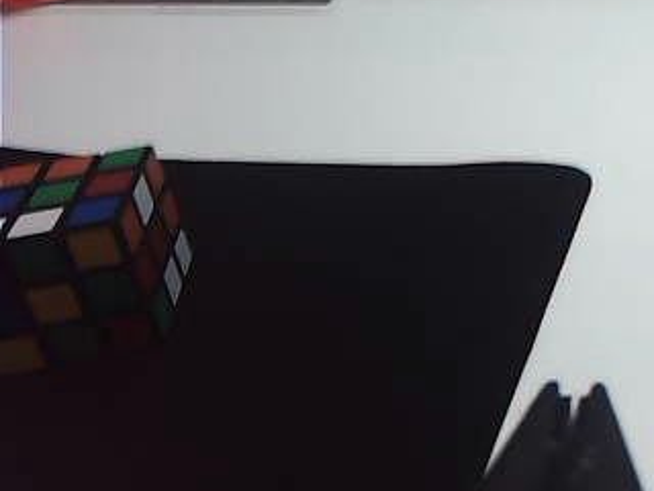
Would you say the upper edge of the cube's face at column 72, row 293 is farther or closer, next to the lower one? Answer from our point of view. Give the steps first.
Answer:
Normal (right, down, forward): x=-0.03, y=0.58, z=-0.82
Result: closer
